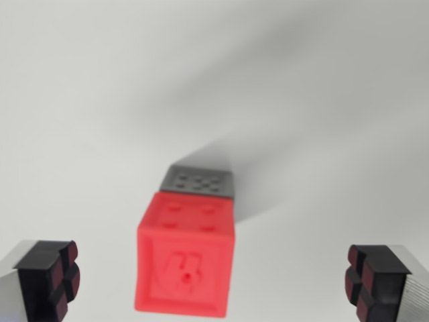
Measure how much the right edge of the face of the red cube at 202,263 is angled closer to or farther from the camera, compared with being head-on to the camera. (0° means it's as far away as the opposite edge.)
Closer by 5 deg
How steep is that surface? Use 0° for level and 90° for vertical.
1 deg
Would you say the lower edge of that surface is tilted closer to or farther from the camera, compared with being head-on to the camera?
Farther
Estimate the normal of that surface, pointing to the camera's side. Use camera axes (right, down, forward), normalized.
(-0.04, 0.26, -0.96)
